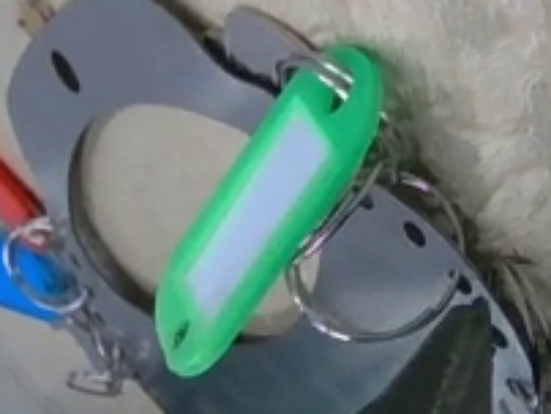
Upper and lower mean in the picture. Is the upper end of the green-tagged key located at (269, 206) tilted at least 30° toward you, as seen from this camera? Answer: nope
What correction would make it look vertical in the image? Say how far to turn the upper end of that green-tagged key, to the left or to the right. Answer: turn it 33° left
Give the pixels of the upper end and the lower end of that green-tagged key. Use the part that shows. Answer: (369, 54) and (163, 366)
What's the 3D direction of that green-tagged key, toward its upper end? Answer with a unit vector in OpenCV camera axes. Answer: (0.51, -0.80, -0.31)
